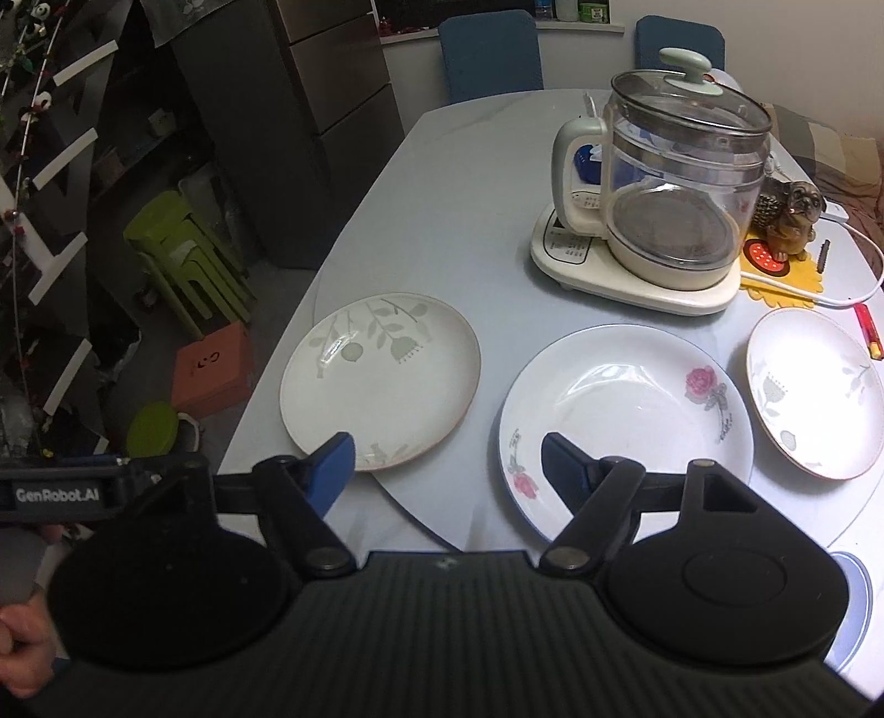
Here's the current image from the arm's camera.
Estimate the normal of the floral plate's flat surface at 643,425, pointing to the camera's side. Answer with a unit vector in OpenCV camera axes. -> x=-0.18, y=-0.53, z=-0.83
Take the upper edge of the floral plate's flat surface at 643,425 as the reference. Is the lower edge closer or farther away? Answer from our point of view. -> closer
